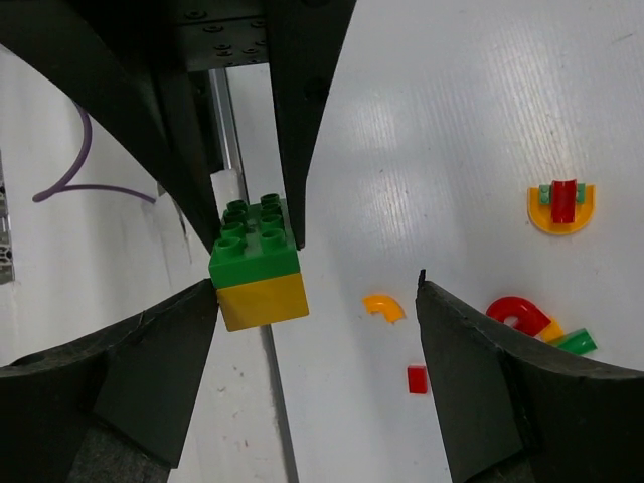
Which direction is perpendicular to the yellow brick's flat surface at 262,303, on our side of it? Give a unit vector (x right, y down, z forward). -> (0.14, 0.38, -0.92)
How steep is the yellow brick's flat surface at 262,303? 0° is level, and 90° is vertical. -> 42°
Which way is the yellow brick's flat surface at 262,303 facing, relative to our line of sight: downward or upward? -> downward
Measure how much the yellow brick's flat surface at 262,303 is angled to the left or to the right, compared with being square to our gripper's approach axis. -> 11° to the right
